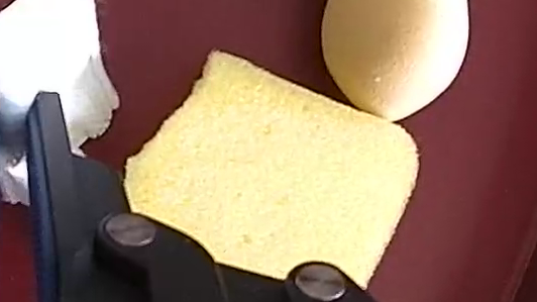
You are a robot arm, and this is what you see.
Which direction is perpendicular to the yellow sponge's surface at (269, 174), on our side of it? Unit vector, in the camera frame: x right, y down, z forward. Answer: [0.19, 0.05, -0.98]
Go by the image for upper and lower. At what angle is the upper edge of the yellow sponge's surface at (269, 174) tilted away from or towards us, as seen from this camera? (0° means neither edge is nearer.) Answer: 5° towards us
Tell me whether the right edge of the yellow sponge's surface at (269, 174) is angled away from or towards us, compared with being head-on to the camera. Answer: away from us
